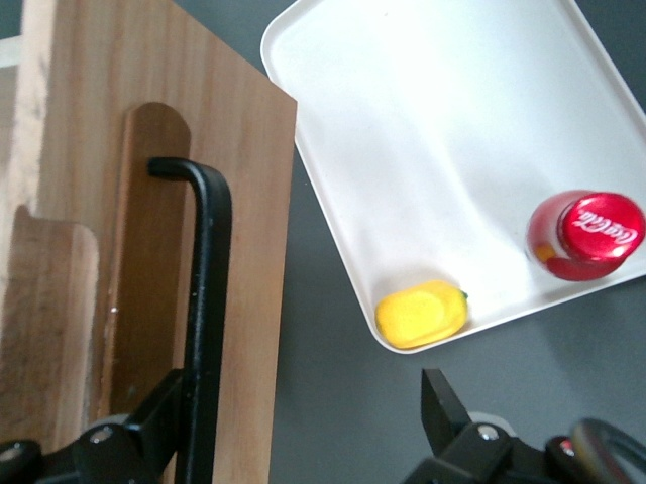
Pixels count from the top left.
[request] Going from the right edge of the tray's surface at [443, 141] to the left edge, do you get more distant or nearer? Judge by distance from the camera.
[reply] more distant
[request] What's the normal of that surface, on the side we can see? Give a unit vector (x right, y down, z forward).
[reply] x=-0.43, y=-0.03, z=-0.90
